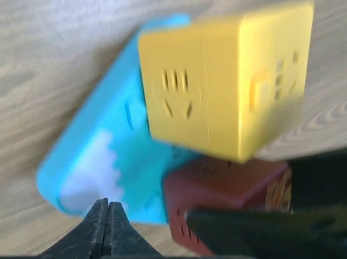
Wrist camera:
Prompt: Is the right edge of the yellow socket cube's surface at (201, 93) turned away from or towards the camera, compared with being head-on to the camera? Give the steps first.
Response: Normal (right, down, forward): (-0.64, 0.34, -0.69)
Result: Towards

